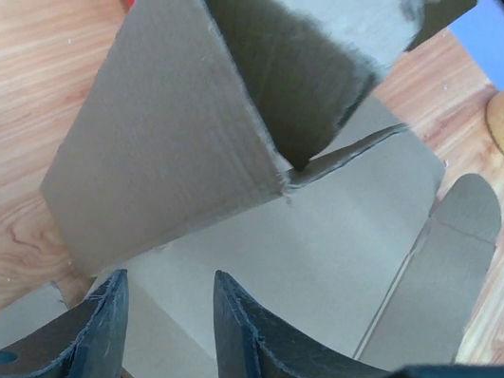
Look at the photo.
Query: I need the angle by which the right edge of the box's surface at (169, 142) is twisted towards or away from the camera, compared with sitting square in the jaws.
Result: Towards by 51 degrees.
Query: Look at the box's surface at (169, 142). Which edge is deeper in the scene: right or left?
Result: Left.
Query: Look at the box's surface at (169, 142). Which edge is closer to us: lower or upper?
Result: Upper.
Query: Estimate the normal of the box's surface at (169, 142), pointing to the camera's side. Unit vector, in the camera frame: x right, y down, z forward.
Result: x=-0.66, y=0.32, z=-0.68
